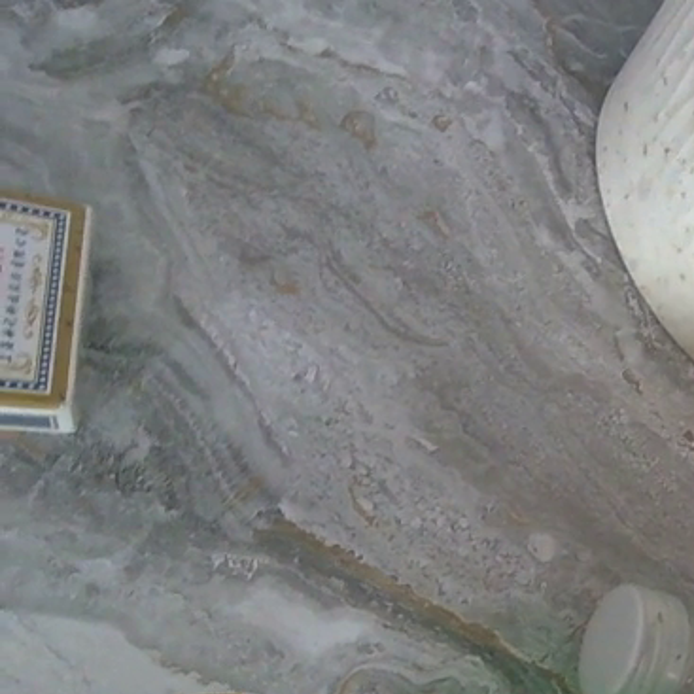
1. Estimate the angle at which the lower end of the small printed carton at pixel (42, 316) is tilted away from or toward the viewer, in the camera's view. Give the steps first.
Ends: lower (39, 432); upper (44, 195)
Axis, upper to lower (right, down, forward): (0.05, 0.91, -0.40)
Result: 26 degrees toward
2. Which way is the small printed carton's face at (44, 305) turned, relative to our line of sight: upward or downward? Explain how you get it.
Normal (right, down, forward): (0.26, -0.41, -0.88)
Result: up
